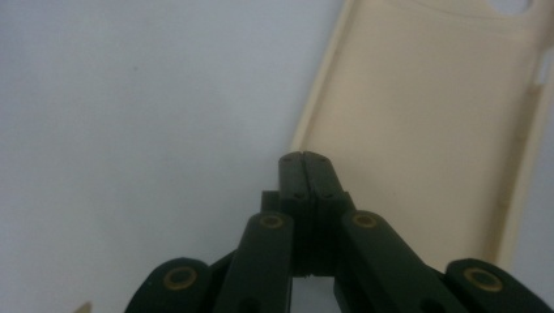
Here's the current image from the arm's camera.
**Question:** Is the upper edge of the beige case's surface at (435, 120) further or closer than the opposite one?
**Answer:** further

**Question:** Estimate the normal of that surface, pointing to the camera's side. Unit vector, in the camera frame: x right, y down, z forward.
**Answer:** (-0.11, -0.15, -0.98)

